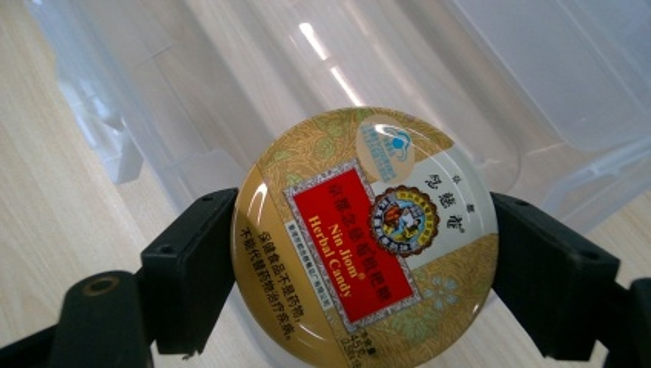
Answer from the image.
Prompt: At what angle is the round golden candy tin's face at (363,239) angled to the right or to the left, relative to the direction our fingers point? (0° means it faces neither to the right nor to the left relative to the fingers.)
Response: 2 degrees left.

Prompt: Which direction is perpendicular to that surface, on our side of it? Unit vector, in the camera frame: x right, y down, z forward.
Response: [-0.02, -0.05, -1.00]

